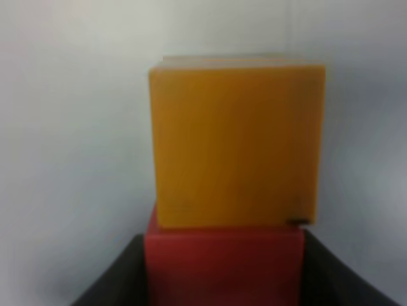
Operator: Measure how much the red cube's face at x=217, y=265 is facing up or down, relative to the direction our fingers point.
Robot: Up by 3°
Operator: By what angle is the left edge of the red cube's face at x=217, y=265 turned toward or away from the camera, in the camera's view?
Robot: Toward the camera by 3°
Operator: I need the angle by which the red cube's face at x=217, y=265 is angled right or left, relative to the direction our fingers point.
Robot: Left by 1°
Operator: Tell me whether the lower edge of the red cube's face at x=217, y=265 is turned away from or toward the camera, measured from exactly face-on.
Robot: Away from the camera
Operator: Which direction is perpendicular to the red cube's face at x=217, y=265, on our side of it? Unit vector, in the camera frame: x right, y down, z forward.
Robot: x=0.01, y=0.34, z=-0.94
